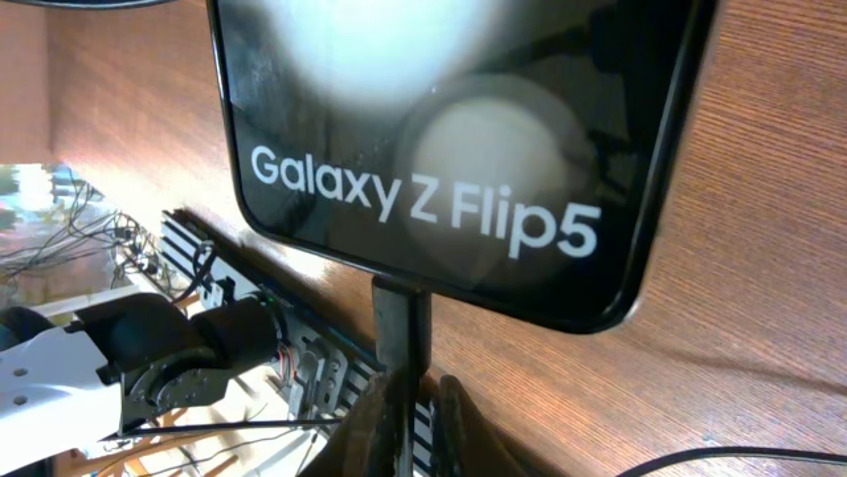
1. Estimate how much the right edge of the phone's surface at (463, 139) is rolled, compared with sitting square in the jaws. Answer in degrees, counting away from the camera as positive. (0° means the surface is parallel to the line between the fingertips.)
-28
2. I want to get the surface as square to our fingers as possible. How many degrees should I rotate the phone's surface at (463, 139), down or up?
turn it 5° down
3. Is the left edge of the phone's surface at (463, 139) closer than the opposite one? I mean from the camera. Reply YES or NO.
NO
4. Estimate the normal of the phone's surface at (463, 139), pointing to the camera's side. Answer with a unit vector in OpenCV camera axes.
[-0.47, 0.29, -0.83]
